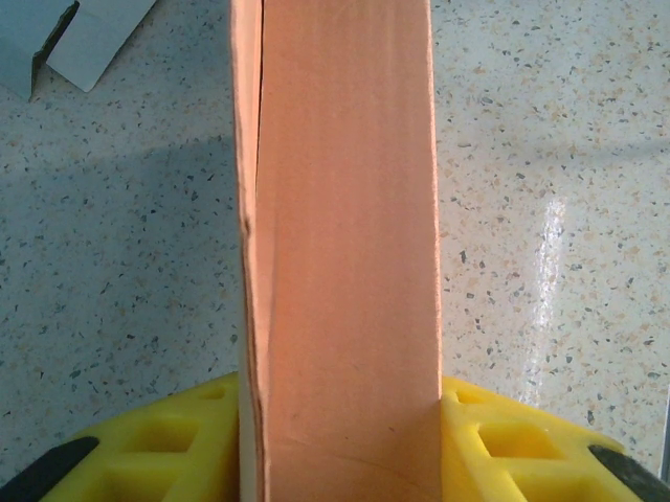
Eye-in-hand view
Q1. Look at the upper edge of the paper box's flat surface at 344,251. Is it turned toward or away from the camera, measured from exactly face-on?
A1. Away.

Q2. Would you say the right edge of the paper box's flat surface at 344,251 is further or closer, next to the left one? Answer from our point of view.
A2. Further.

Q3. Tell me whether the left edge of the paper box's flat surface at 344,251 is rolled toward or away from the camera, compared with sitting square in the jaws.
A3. Toward.

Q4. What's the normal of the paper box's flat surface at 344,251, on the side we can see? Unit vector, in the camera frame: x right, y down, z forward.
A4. [0.14, -0.15, -0.98]

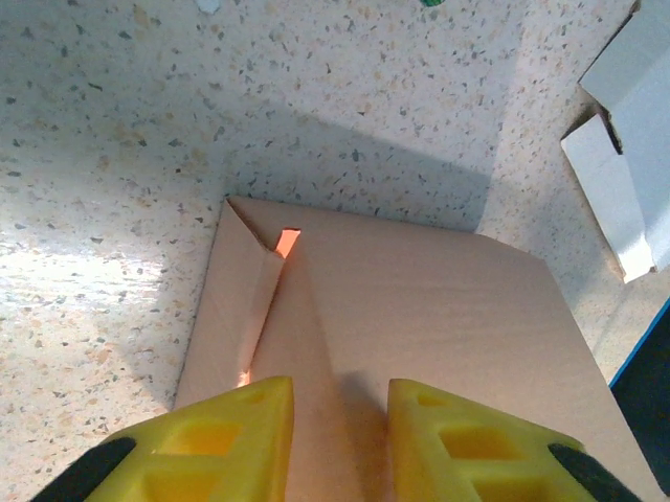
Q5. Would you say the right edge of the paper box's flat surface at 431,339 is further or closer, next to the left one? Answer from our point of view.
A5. Further.

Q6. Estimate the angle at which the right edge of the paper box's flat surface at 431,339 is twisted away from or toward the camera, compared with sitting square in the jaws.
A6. 33° away.

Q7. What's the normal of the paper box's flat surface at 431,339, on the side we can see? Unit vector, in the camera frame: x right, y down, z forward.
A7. [0.54, -0.58, -0.61]

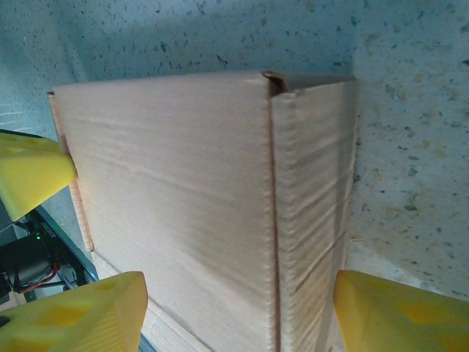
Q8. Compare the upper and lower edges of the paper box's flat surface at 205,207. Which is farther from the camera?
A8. Lower.

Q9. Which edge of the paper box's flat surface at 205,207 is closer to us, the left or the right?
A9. Right.

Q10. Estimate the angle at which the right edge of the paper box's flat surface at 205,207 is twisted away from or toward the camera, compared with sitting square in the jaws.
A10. 41° toward.

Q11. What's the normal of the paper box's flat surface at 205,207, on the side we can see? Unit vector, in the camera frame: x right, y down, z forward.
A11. [-0.66, 0.28, -0.70]

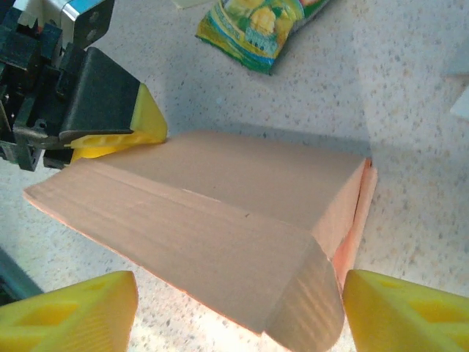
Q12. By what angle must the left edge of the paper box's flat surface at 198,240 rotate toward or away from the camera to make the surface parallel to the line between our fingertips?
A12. Turn it 6° toward the camera.

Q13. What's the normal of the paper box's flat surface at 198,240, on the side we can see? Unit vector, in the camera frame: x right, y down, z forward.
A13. [-0.13, -0.83, -0.54]

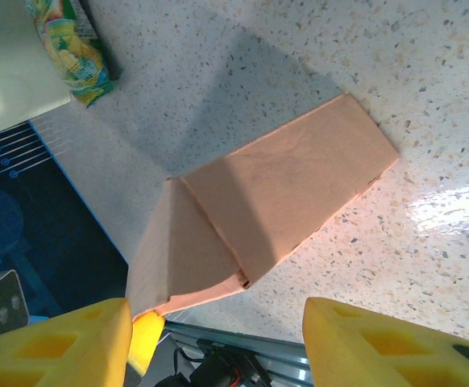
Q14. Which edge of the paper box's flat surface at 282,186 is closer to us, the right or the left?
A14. Left.

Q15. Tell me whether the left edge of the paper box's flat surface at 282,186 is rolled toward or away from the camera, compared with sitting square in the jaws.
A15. Toward.

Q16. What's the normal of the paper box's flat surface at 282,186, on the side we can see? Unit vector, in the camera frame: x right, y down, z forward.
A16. [0.40, -0.34, -0.85]

